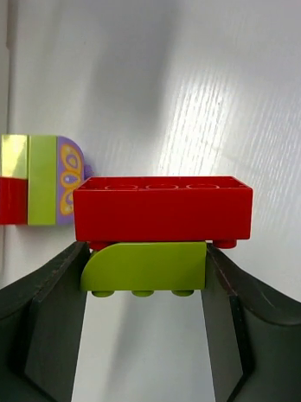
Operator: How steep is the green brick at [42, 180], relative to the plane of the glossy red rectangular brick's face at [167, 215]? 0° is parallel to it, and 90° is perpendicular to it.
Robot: 14 degrees.
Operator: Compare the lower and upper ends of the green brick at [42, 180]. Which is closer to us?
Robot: The lower end.
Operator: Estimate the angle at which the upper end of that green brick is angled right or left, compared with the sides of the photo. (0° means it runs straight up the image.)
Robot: Right by 1 degree.
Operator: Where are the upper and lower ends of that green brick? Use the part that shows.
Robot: [43, 135] and [41, 225]
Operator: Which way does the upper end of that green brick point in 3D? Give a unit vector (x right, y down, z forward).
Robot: x=0.00, y=-1.00, z=0.09
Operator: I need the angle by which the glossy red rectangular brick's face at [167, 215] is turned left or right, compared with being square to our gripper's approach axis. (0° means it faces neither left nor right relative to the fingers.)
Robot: Right by 2 degrees.
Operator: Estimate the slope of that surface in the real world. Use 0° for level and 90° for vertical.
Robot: 16 degrees.
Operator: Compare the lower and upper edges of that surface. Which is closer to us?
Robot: The upper edge.
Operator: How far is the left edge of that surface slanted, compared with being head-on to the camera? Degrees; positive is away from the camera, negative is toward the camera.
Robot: -3
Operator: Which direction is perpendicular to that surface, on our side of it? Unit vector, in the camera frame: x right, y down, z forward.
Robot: x=0.00, y=0.16, z=-0.99
